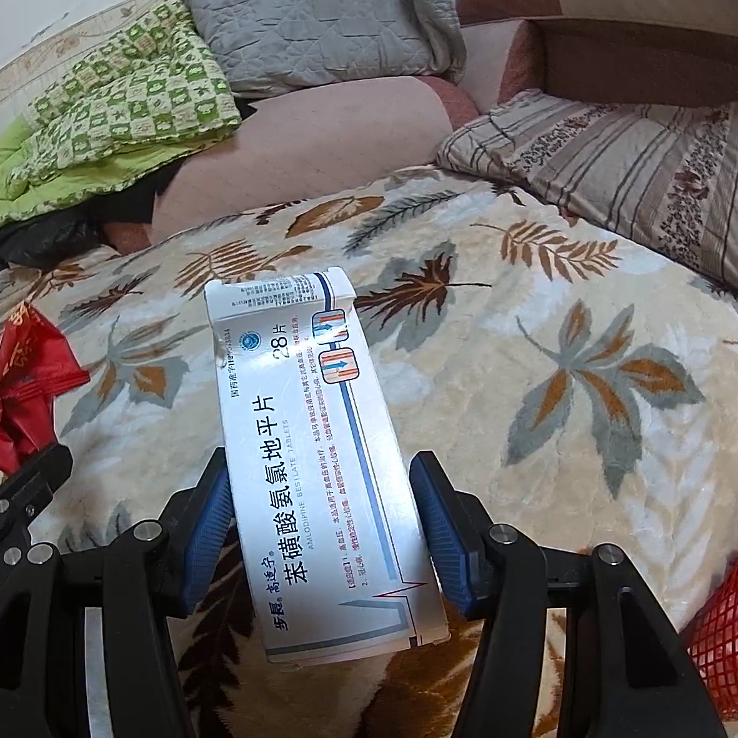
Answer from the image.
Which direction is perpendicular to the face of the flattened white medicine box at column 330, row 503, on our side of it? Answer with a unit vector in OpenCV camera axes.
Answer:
(0.08, -0.45, -0.89)
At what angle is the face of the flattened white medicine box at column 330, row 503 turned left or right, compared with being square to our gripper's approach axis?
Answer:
Left by 2 degrees
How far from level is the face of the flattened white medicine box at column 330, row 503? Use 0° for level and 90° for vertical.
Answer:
24 degrees
